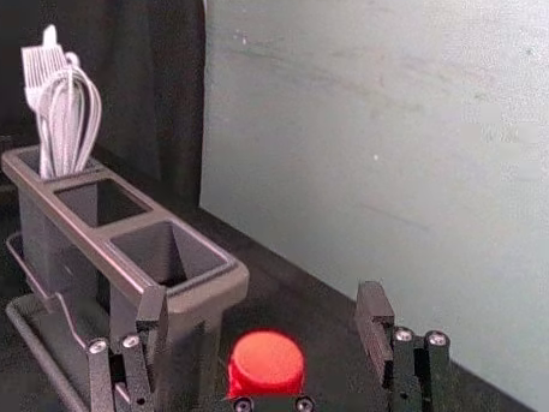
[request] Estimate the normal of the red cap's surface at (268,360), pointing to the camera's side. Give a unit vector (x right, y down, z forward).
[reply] x=0.08, y=-0.85, z=-0.53
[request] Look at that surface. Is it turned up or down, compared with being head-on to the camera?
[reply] Up
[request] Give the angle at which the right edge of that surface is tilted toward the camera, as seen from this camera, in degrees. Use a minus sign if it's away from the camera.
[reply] -6
